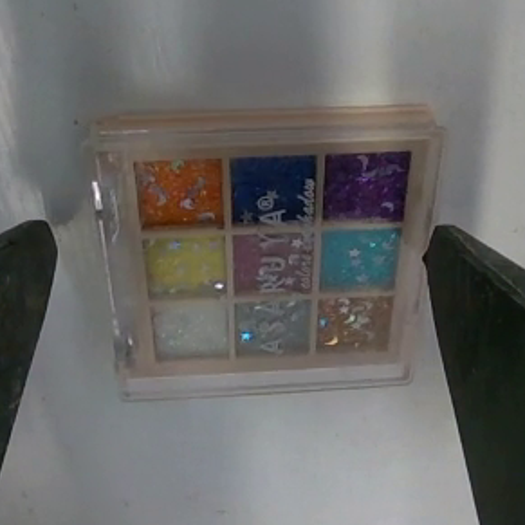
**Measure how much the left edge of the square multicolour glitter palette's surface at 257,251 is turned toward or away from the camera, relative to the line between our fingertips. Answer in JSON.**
{"direction": "toward", "degrees": 3}

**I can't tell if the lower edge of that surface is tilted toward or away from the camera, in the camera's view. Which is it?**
Away.

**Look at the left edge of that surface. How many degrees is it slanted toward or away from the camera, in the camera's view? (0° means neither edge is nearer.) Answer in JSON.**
{"direction": "toward", "degrees": 3}

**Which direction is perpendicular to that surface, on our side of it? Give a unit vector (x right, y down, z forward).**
x=0.04, y=0.65, z=-0.76

